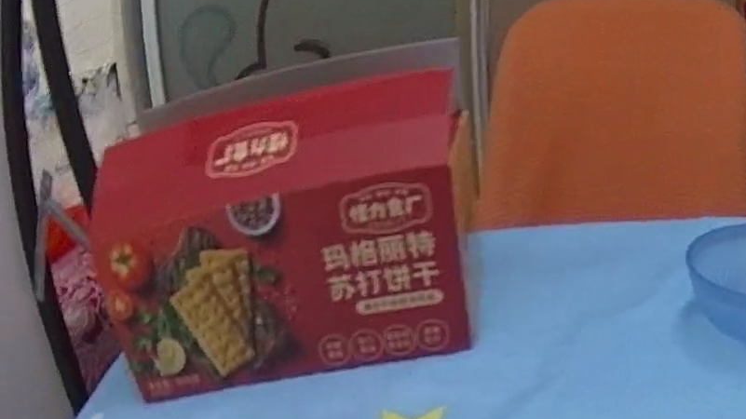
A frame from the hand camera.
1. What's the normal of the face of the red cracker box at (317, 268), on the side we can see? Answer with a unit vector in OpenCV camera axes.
x=-0.17, y=0.34, z=-0.93
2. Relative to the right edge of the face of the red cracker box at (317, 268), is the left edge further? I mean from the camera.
yep
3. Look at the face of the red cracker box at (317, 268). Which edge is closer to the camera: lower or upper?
the upper edge
